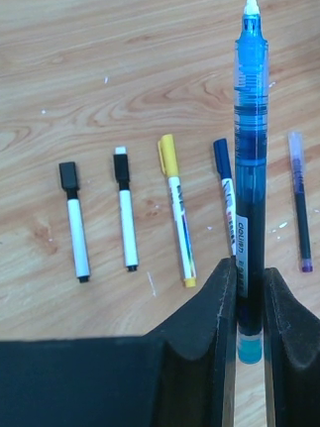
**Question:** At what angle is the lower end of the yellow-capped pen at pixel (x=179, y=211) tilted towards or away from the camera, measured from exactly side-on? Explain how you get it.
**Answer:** Ends: lower (x=193, y=286); upper (x=164, y=135)
Axis, upper to lower (right, down, forward): x=0.16, y=0.95, z=-0.28
Result: 16° towards.

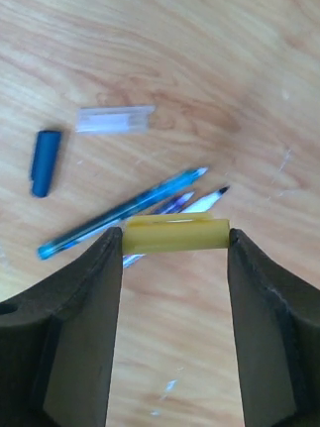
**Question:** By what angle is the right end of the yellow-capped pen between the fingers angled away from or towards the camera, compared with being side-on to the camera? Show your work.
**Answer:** Ends: right (x=229, y=232); left (x=122, y=234)
Axis, left to right (right, down, forward): x=1.00, y=-0.03, z=-0.09
Result: 3° towards.

